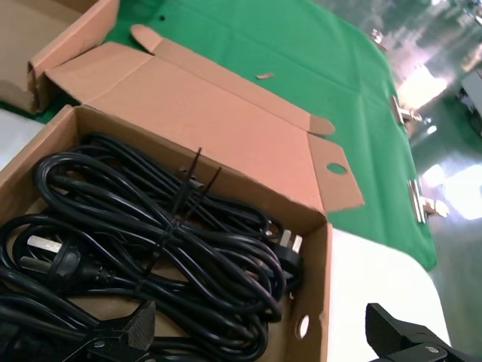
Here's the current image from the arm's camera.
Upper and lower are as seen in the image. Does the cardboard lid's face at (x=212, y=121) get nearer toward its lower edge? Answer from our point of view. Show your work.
Normal (right, down, forward): (0.43, -0.71, -0.56)
Result: yes
